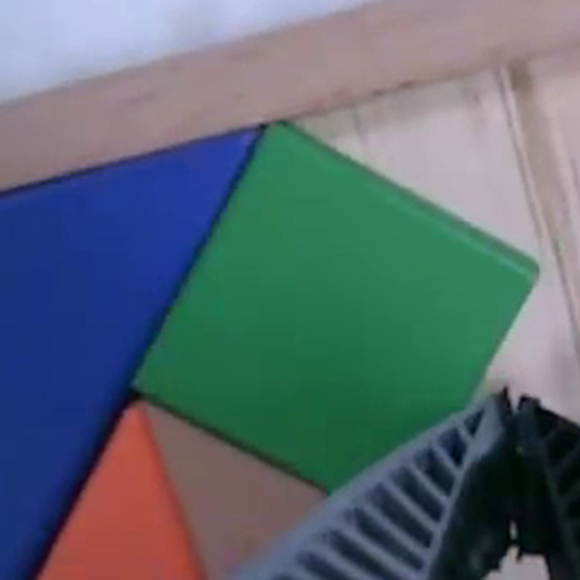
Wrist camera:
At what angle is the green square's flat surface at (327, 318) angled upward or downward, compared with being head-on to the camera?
11° down.
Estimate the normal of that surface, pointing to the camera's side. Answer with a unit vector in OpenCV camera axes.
x=-0.19, y=0.15, z=-0.97
